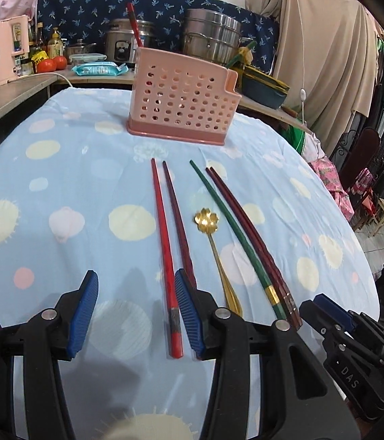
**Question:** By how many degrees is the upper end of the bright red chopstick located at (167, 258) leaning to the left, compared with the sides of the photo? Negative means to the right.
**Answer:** 7

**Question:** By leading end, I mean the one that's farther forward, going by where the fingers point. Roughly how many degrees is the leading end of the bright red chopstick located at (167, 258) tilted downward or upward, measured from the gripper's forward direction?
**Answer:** Upward by 35°.

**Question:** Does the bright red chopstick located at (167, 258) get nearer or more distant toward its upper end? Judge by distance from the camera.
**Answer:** More distant.

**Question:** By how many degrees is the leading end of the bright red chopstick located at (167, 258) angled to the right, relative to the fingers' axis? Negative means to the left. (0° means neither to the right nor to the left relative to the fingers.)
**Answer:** -2

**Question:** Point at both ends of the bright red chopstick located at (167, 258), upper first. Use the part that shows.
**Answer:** (152, 158) and (177, 358)

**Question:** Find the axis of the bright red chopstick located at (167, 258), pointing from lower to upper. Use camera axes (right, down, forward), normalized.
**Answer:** (-0.20, -0.77, 0.61)

